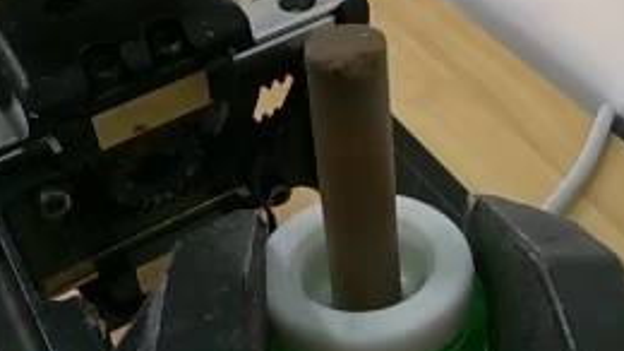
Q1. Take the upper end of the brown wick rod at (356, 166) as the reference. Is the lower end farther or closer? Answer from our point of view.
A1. farther

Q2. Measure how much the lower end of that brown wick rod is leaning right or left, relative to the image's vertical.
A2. 5° right

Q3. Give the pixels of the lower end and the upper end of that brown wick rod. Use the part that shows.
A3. (368, 309) and (345, 25)

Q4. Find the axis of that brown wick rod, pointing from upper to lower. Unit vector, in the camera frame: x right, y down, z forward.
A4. x=0.09, y=0.86, z=0.50

